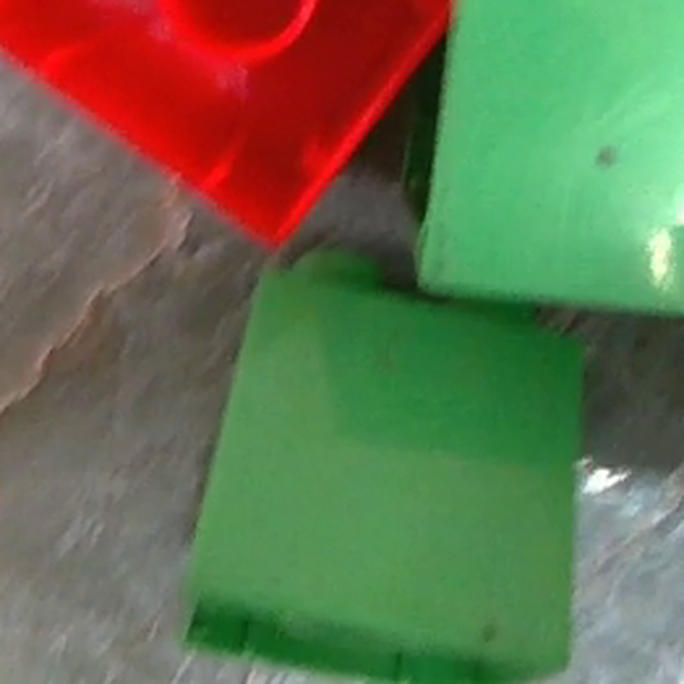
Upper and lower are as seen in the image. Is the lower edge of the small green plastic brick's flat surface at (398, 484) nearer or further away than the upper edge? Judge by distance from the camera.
Nearer
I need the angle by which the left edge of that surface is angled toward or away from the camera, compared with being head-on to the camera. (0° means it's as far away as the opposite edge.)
Toward by 10 degrees
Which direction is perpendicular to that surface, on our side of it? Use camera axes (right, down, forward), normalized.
[0.12, -0.28, -0.95]
